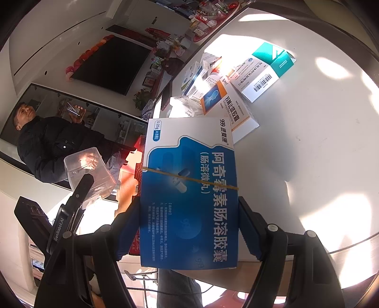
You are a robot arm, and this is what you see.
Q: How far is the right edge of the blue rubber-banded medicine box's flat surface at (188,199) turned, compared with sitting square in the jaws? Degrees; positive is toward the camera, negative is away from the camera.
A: 2
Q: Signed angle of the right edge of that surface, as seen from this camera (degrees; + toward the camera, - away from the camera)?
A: 2
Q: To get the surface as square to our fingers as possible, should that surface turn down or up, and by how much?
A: turn it 36 degrees down
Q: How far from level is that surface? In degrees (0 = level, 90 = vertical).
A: 52 degrees
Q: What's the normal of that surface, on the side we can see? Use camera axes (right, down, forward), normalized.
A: x=-0.02, y=-0.39, z=-0.92
